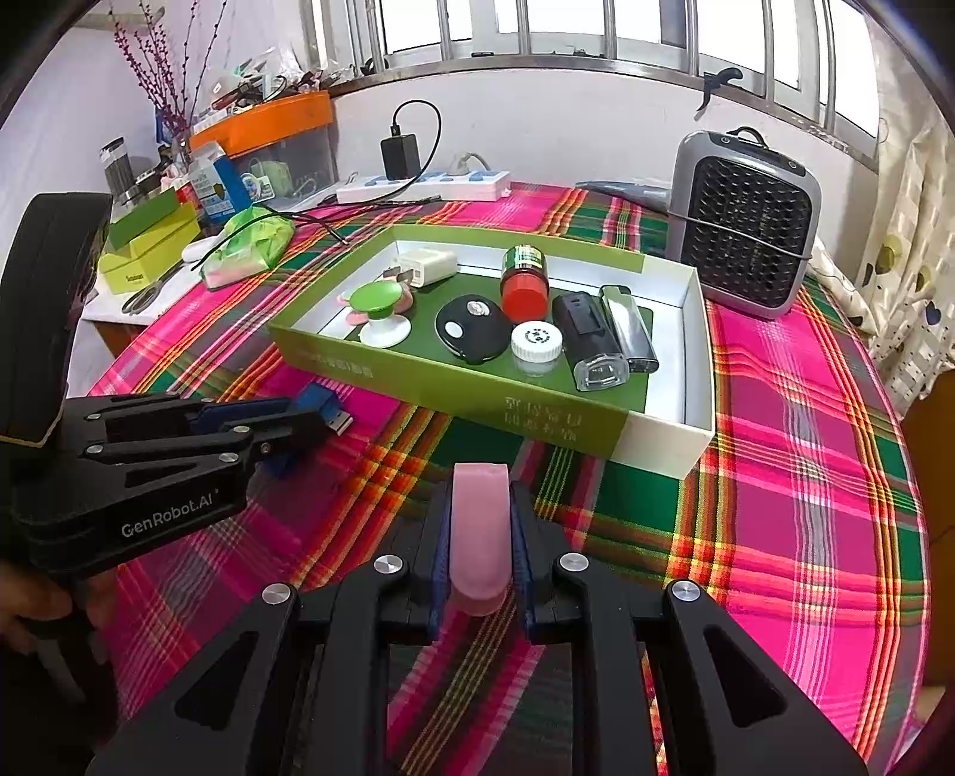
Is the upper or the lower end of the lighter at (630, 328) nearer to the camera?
the lower end

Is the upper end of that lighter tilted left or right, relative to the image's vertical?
left

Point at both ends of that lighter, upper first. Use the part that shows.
(611, 283) and (647, 375)

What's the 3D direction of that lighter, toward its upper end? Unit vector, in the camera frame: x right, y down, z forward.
[0.05, -0.74, 0.67]

